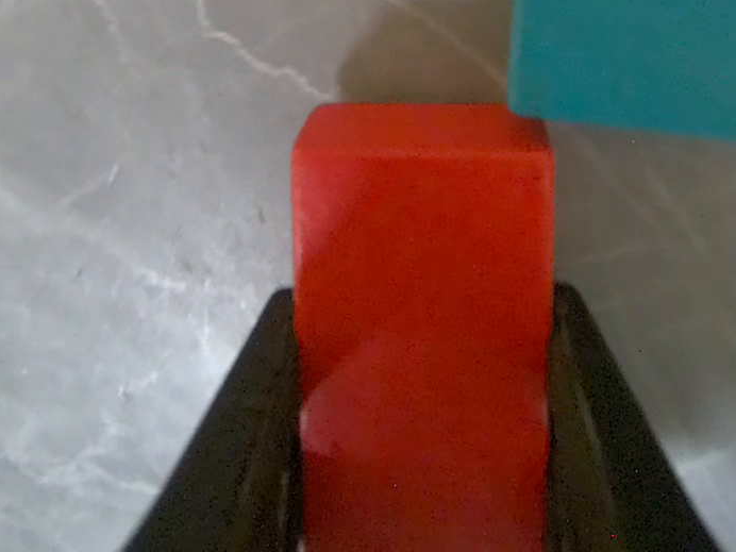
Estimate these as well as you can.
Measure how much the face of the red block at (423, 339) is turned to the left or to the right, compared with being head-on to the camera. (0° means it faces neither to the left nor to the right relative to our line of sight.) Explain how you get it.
Normal (right, down, forward): x=-0.11, y=0.48, z=-0.87
Result: left by 3°

